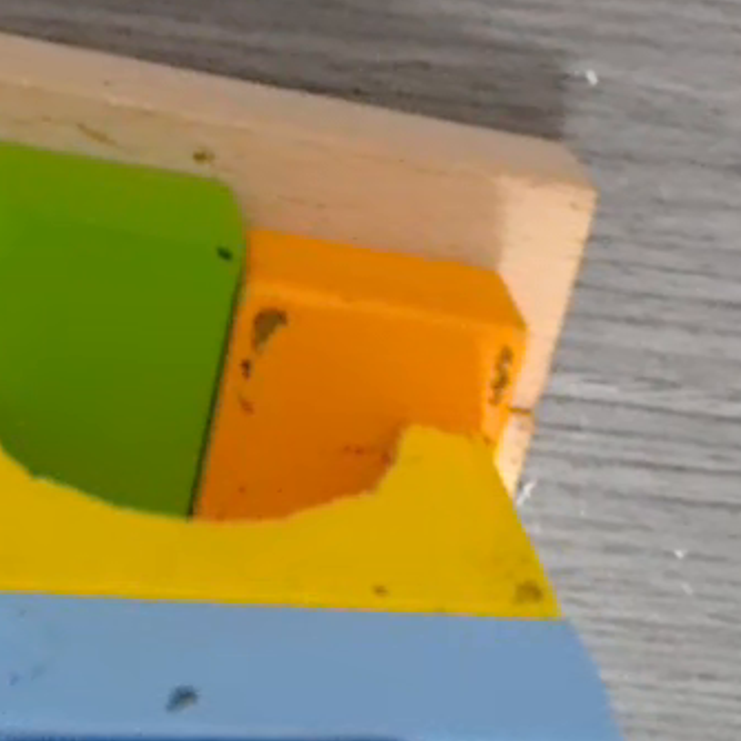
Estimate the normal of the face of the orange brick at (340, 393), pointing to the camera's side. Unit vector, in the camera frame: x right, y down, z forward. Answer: (0.18, 0.39, -0.90)
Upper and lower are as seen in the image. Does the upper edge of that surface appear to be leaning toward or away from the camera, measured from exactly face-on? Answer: toward
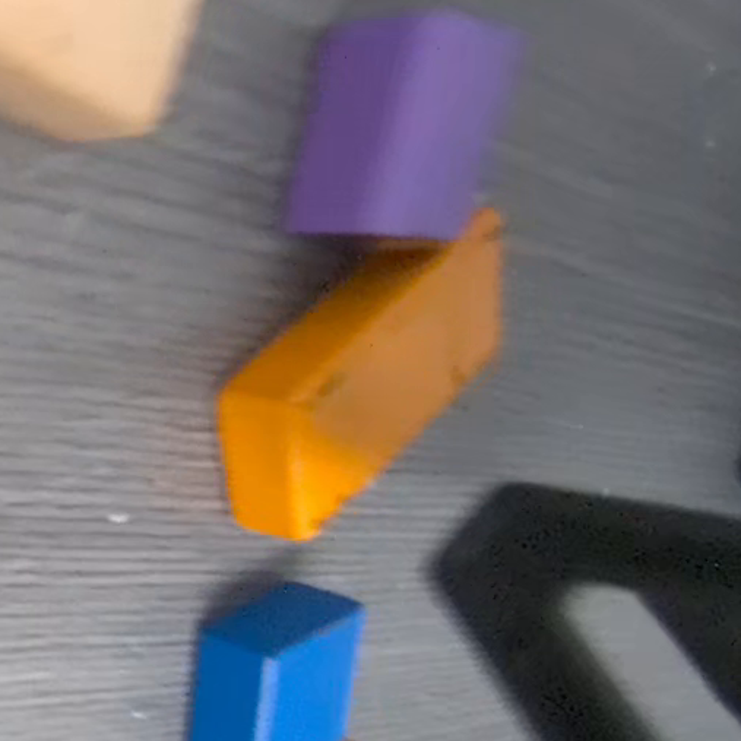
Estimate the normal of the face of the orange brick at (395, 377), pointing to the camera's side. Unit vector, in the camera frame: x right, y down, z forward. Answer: (0.88, 0.19, -0.44)
